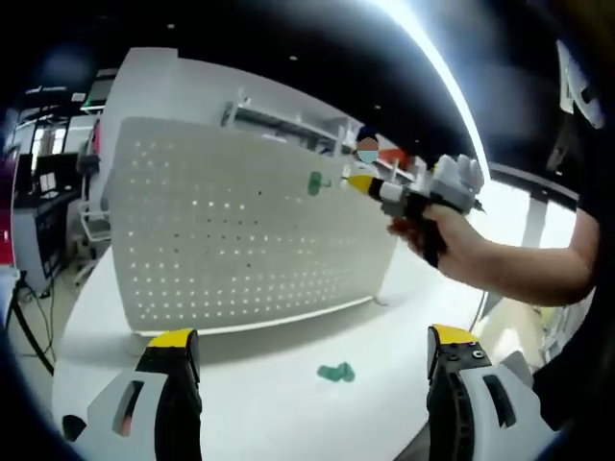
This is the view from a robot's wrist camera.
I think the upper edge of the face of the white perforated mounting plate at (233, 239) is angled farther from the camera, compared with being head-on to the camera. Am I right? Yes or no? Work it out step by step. Normal (right, down, forward): x=0.55, y=0.30, z=-0.78
Result: No
